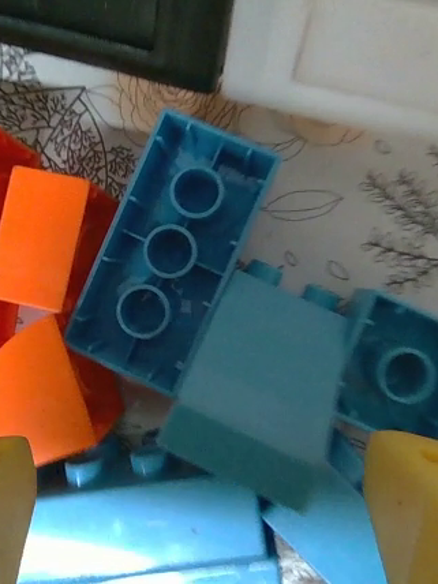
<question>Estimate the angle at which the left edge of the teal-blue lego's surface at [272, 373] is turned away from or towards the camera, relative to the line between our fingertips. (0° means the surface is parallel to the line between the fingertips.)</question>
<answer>16° towards the camera</answer>
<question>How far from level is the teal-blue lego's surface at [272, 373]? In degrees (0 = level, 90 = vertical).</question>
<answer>48°</answer>
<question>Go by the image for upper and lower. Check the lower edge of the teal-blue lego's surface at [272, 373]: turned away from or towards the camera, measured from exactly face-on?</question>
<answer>towards the camera</answer>
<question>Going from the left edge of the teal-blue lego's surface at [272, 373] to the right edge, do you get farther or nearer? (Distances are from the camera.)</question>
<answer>farther</answer>
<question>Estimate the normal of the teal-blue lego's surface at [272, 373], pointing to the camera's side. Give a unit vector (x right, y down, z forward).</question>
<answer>x=0.30, y=-0.65, z=-0.70</answer>
